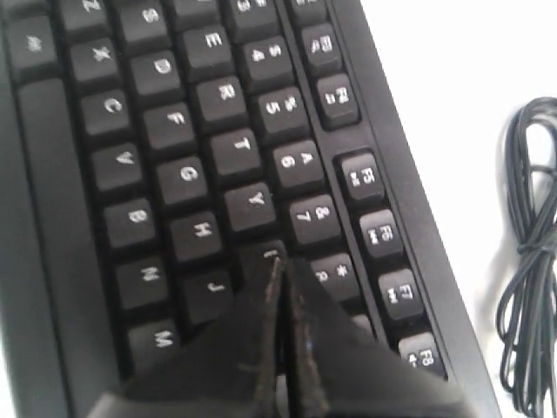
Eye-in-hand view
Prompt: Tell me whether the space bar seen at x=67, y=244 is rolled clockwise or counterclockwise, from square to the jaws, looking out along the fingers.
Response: Counterclockwise

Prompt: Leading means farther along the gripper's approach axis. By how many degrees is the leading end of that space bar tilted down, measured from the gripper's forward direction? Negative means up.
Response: -59

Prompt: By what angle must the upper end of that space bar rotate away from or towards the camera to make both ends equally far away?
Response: Turn it towards the camera by 11°

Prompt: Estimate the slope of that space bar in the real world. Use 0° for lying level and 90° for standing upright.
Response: 0°

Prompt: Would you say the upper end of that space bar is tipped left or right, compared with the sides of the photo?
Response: Left

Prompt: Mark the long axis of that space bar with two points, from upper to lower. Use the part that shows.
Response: x=36, y=80 and x=98, y=411

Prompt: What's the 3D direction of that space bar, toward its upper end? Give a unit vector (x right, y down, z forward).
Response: x=-0.27, y=-0.95, z=0.14

